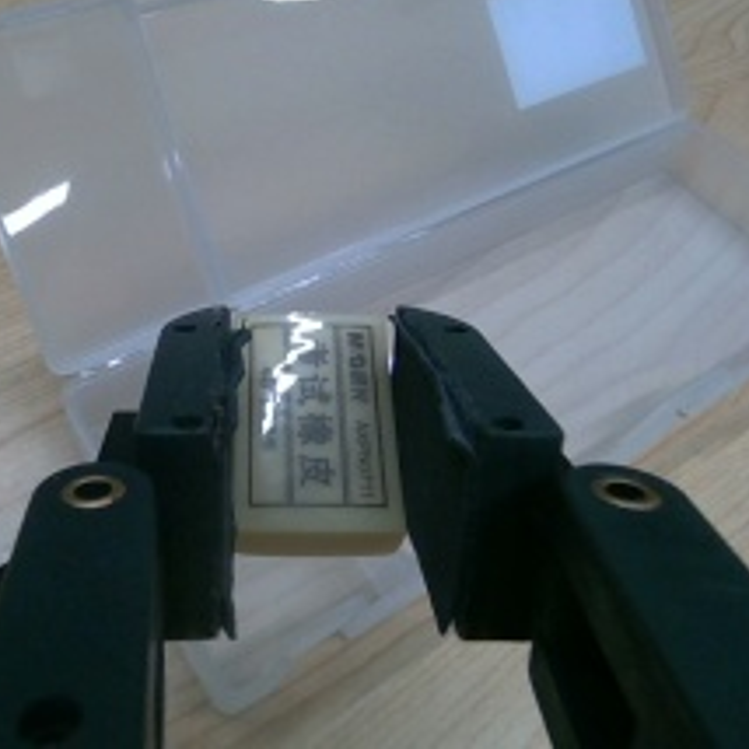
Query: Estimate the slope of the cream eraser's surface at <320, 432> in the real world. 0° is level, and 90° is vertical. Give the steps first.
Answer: Normal (right, down, forward): [0.17, -0.55, -0.82]
Up: [0.23, -0.54, -0.81]
Result: 4 degrees
